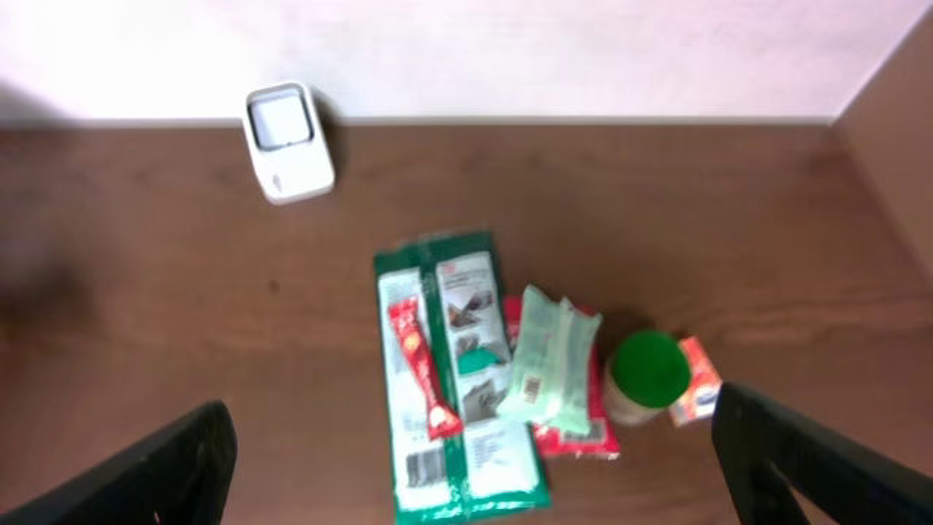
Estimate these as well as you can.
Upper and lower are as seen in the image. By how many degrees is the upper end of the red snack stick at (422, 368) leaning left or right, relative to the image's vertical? Left by 20 deg.
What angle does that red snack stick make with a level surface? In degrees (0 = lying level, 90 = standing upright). 3 deg.
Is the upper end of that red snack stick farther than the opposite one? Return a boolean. True
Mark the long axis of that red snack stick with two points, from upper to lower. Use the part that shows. (398, 302) and (448, 437)
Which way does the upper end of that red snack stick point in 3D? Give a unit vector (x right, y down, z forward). [-0.37, -0.77, 0.52]
